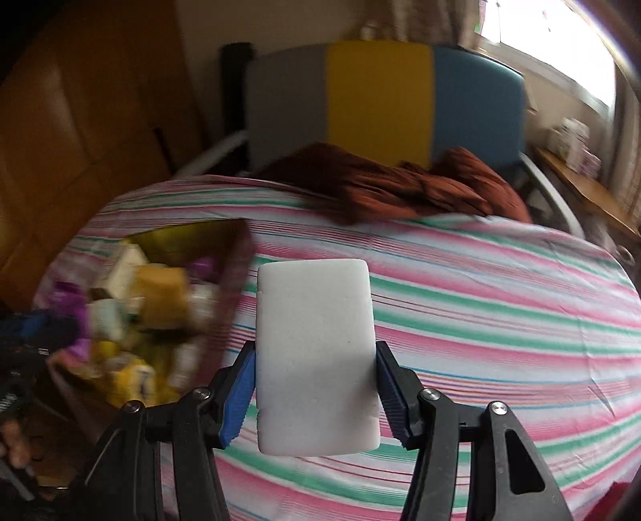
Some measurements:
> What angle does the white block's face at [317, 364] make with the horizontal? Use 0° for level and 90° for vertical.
21 degrees
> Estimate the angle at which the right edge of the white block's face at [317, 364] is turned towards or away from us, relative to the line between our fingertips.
0 degrees
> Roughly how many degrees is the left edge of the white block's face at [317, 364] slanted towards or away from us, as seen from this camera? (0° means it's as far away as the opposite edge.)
Towards by 1 degree
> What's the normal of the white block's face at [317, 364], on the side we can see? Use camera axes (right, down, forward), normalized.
[0.03, -0.41, -0.91]
